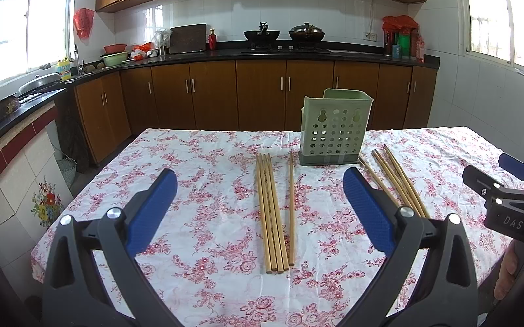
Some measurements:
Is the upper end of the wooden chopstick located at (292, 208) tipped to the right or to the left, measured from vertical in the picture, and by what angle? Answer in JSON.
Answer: {"direction": "none", "degrees": 0}
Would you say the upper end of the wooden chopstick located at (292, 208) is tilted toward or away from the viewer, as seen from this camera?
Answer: away
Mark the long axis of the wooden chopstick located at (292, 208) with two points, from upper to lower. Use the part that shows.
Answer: (290, 150) and (291, 265)
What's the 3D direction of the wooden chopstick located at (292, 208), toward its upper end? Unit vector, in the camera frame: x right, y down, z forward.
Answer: (0.11, -0.57, 0.81)
